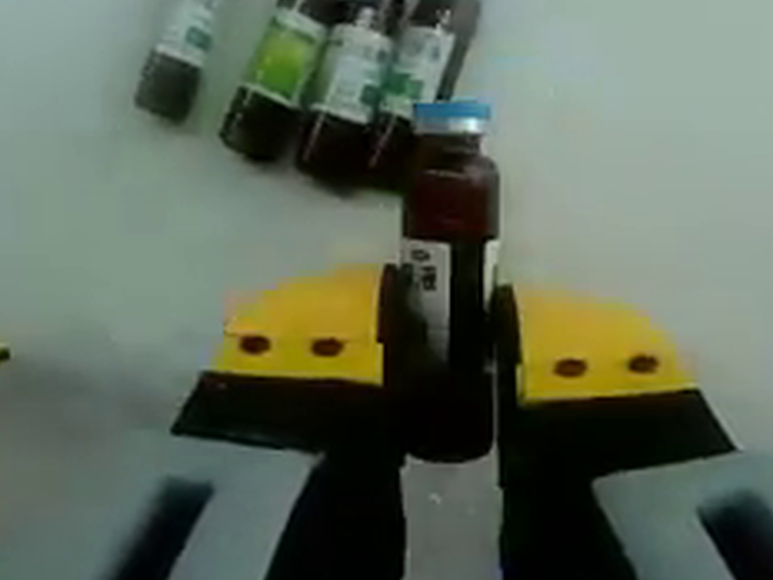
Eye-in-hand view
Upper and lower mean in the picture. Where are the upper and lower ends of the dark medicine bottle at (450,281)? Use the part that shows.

(454,101) and (448,458)

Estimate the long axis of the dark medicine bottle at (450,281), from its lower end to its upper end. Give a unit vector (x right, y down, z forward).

(0.04, -1.00, -0.07)

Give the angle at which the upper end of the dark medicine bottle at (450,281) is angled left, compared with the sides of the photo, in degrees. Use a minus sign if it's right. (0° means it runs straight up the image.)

-1

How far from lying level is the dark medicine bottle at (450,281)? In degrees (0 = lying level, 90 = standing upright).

1 deg.

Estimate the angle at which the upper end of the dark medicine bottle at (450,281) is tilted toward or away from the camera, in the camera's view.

3 deg toward.

